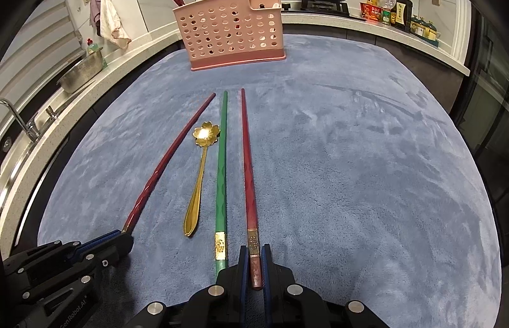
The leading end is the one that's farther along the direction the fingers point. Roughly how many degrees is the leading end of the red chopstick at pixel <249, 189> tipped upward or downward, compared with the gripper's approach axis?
Up by 45 degrees.
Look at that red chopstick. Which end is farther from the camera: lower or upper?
Upper.
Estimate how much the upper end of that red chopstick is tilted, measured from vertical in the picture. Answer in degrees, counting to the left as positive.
4
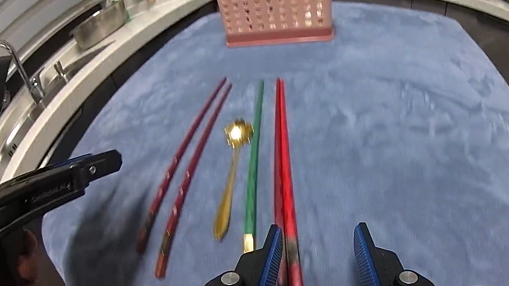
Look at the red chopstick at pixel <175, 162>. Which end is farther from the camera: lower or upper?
Upper.
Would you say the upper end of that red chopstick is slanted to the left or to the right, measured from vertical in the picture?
Right.
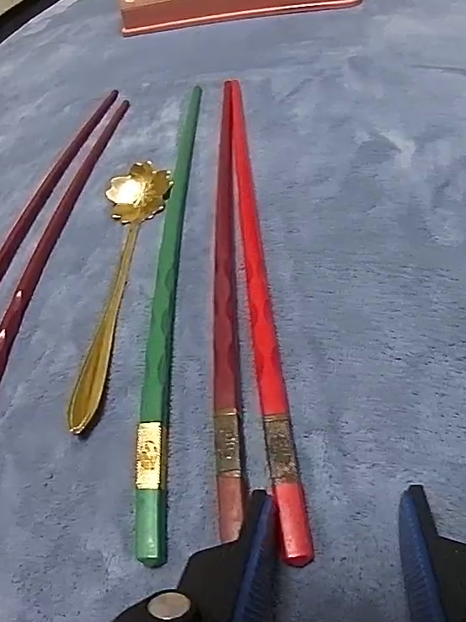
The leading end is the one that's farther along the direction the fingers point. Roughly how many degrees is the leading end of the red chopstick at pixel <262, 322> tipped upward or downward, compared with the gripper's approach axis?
Up by 43 degrees.
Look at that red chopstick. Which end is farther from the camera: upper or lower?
Upper.
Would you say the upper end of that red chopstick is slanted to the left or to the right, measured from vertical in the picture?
Left.
